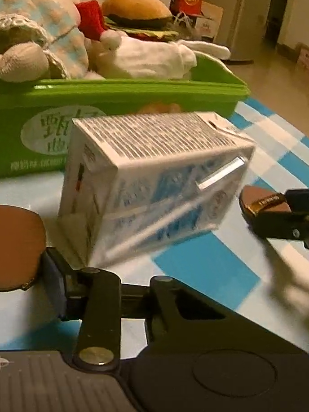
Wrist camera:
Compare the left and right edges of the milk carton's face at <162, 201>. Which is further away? The right edge.
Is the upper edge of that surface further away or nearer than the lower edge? Nearer.
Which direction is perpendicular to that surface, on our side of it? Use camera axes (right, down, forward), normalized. x=0.58, y=0.63, z=-0.52
